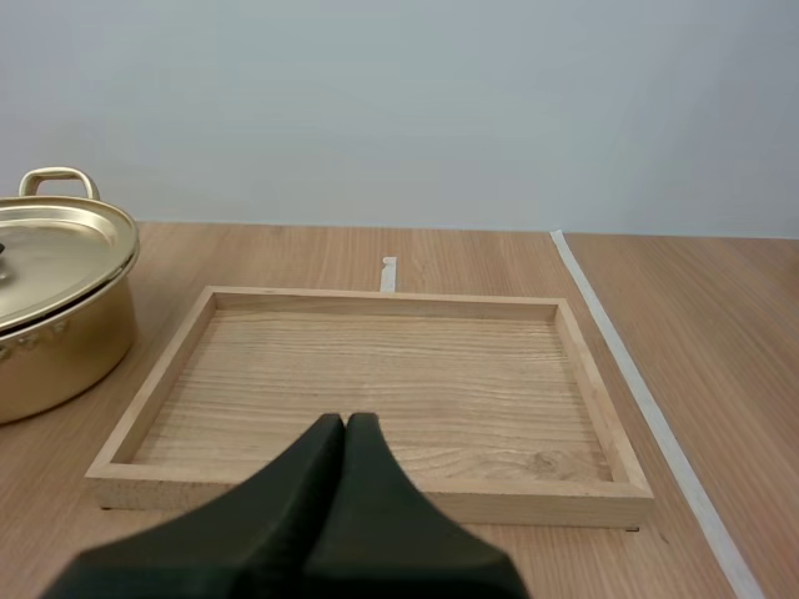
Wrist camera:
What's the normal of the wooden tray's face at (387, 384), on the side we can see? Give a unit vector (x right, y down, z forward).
x=0.02, y=-0.81, z=-0.59
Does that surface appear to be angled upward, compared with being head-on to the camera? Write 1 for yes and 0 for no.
1
